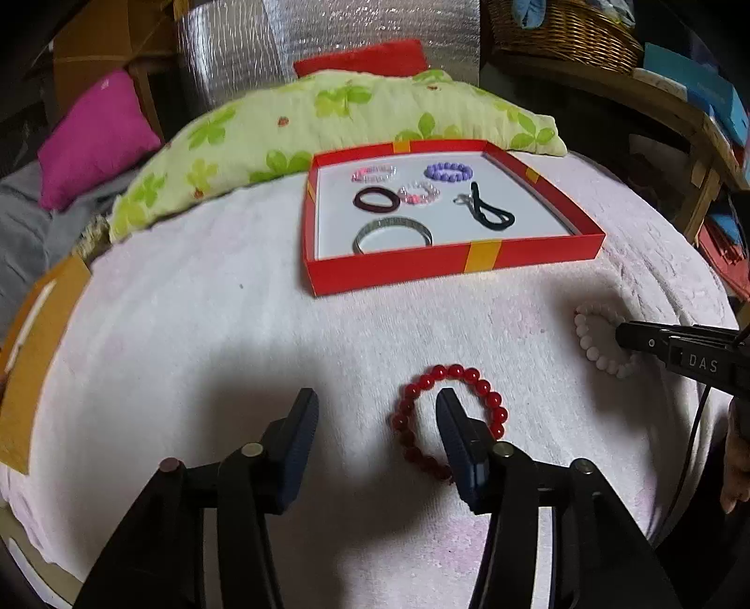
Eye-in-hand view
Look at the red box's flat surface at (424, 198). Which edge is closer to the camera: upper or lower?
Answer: the lower edge
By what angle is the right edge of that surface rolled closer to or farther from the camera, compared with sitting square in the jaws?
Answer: 5 deg closer to the camera
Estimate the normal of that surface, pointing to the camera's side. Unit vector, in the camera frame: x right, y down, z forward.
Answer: x=-0.08, y=-0.66, z=-0.74
